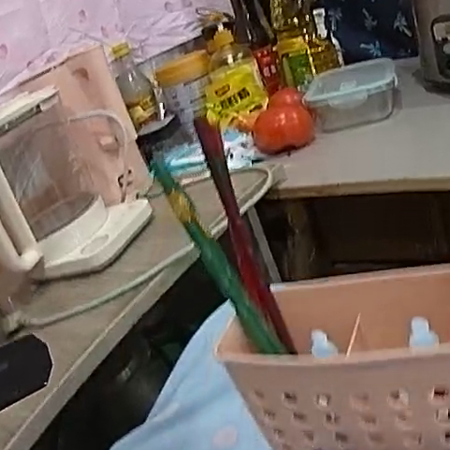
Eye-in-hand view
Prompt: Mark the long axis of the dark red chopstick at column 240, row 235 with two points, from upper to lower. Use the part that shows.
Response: column 200, row 114 and column 286, row 356

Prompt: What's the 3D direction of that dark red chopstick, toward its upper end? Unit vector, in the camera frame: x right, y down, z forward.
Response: [-0.35, -0.93, -0.14]

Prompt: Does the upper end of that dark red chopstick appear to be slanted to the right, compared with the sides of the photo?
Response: No

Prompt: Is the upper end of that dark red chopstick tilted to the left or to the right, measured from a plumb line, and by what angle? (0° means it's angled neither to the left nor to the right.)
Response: Right by 5°

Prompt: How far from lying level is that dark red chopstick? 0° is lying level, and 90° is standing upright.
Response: 75°

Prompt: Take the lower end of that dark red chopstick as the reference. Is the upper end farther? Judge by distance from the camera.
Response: No

